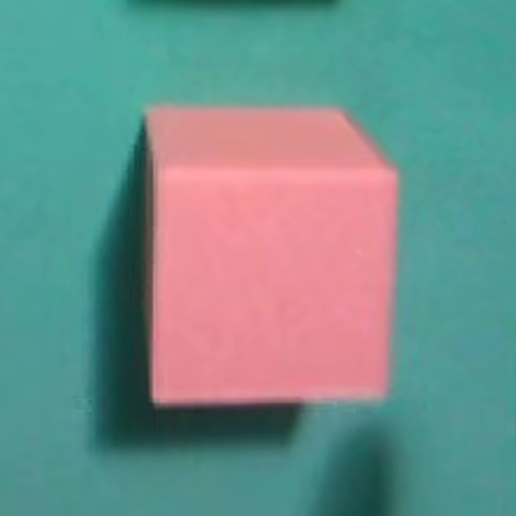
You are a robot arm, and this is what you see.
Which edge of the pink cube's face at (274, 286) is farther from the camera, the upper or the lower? lower
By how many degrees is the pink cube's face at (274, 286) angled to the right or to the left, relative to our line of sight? right by 7°
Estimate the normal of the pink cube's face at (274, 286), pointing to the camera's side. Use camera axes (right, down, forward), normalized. [0.10, 0.32, -0.94]
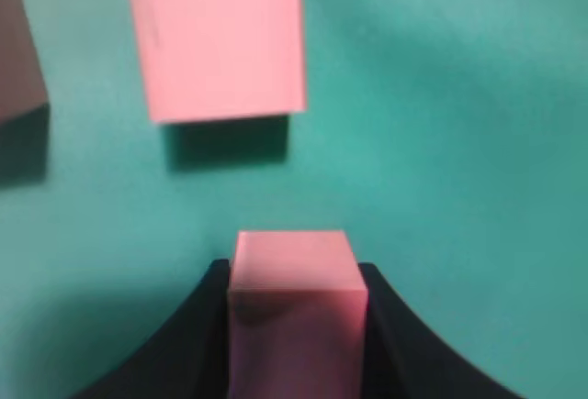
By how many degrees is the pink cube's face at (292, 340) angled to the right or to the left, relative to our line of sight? right by 6°
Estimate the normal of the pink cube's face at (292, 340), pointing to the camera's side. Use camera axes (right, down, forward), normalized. [0.09, 0.33, -0.94]
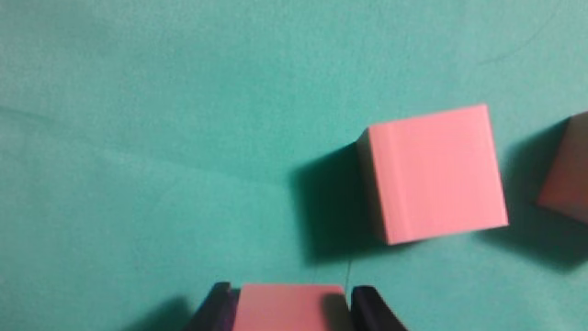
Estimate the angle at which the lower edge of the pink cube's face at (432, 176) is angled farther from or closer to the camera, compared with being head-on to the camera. closer by 3°
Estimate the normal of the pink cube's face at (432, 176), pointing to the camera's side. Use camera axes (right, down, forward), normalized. [-0.05, -0.08, -1.00]
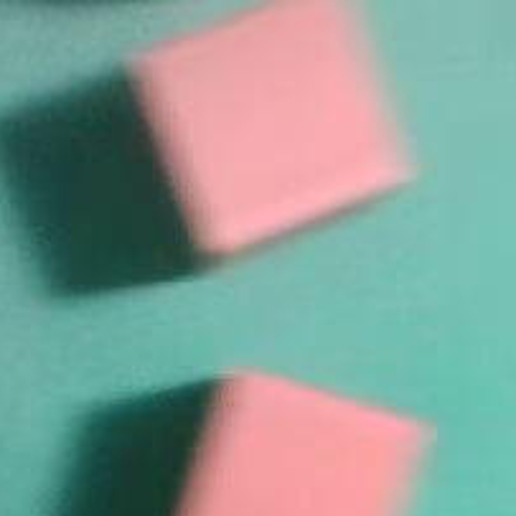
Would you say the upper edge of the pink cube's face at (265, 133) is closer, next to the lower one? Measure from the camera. no
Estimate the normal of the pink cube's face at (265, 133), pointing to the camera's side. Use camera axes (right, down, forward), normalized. [0.08, -0.08, -0.99]
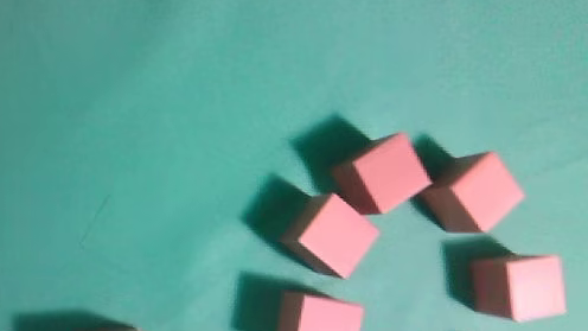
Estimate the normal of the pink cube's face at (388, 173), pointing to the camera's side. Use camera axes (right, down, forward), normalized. [0.33, -0.15, -0.93]
